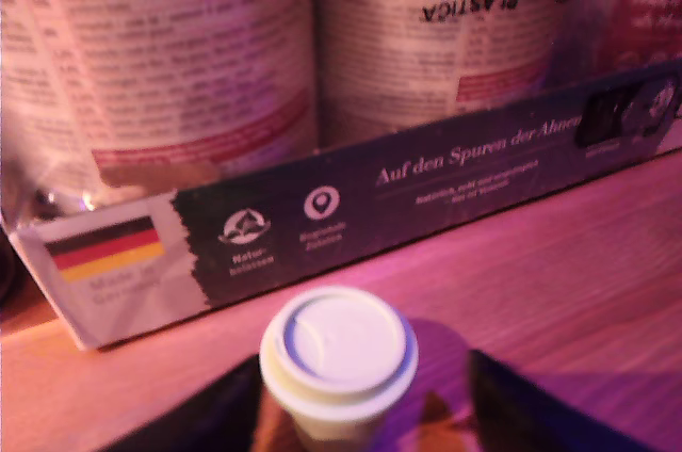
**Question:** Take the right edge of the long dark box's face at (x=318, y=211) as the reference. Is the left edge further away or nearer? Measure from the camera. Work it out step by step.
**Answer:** Normal (right, down, forward): [0.44, 0.59, -0.67]
Result: Nearer

